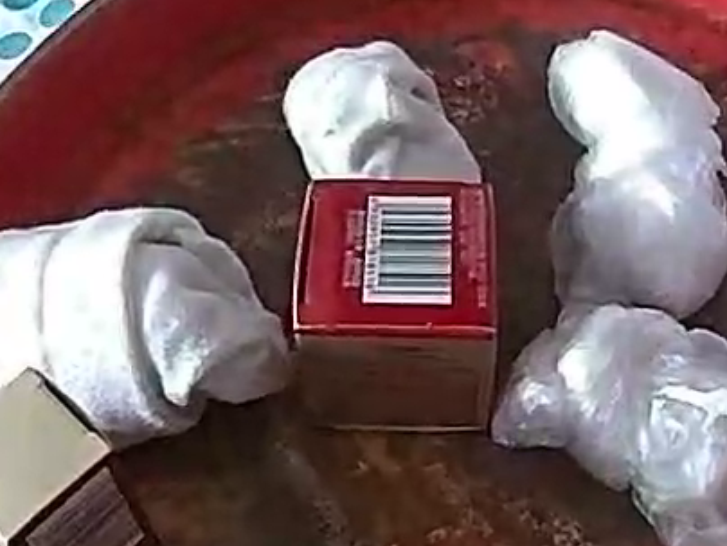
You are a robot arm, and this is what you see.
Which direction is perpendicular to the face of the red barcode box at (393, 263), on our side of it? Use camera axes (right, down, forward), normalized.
[-0.05, -0.60, -0.80]
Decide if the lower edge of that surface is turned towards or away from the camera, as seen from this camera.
Towards.
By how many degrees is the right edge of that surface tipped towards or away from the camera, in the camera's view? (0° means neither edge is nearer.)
2° towards.
